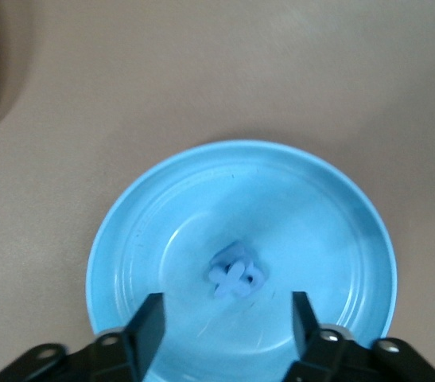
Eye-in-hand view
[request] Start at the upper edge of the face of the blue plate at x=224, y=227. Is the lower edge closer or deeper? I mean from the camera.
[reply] Deeper
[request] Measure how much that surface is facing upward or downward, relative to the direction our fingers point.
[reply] 4 degrees down
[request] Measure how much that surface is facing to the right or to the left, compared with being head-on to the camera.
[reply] 1 degree left
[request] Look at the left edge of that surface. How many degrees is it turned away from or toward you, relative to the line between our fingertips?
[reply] 2 degrees toward
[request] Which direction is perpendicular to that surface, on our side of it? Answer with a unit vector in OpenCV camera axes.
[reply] (-0.04, 0.19, -0.98)
